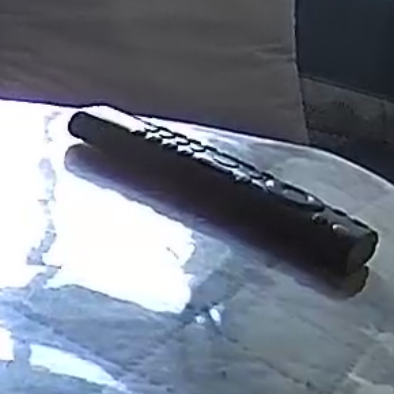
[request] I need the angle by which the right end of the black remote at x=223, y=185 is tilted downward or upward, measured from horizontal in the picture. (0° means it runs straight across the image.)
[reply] 26° down
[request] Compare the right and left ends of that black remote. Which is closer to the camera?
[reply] right
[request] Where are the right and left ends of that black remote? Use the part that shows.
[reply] x=370, y=263 and x=71, y=118
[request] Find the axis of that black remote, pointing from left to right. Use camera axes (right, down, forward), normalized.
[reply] [0.83, 0.36, -0.43]
